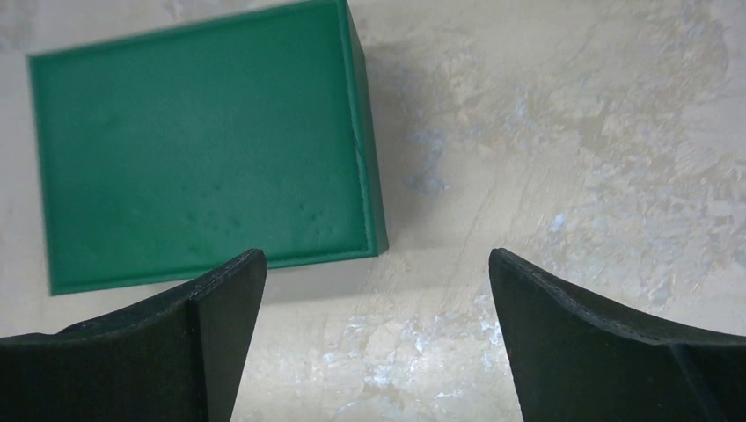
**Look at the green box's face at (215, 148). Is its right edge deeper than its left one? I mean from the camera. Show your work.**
Normal (right, down, forward): x=-0.13, y=-0.05, z=-0.99
Result: No

